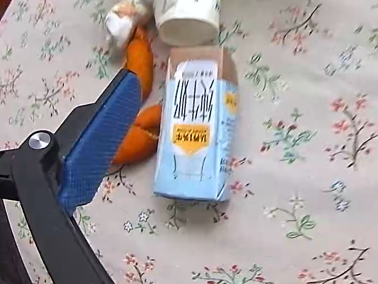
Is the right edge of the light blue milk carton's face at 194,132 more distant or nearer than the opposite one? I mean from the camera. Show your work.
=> Normal (right, down, forward): (-0.33, -0.16, -0.93)
Result: Nearer
